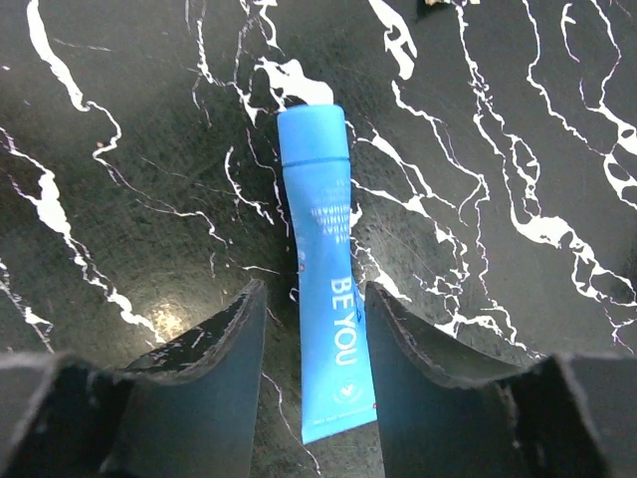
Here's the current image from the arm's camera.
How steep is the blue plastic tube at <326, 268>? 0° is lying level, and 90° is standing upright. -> 2 degrees
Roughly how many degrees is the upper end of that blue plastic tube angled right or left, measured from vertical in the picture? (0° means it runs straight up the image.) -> Left by 5 degrees
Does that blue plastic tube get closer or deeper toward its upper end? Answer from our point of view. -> Closer
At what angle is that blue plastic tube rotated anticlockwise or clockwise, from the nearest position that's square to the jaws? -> Anticlockwise by 7 degrees
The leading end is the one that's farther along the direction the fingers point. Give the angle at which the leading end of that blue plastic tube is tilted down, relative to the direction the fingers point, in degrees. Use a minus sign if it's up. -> -49
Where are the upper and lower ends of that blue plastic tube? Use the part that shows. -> <310, 105> and <342, 439>
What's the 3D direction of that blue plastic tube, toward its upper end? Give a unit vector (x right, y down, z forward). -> [-0.10, -0.99, -0.14]
